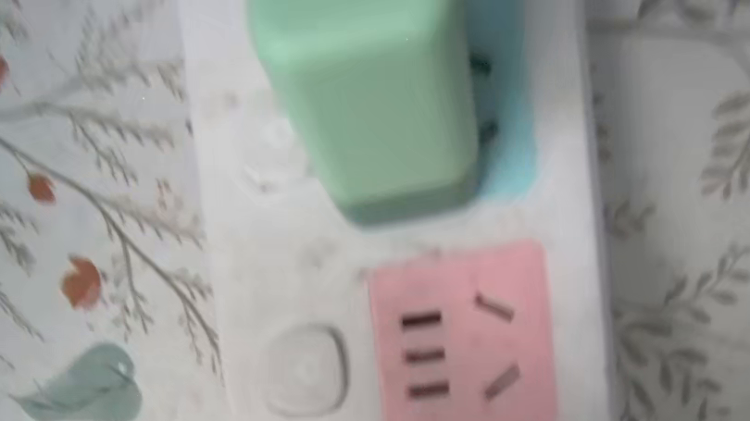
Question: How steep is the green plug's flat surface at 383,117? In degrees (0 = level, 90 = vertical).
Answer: 89 degrees

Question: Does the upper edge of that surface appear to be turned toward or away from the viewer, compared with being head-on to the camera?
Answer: toward

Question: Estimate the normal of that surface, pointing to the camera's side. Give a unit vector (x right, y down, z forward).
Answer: x=0.12, y=0.90, z=-0.41

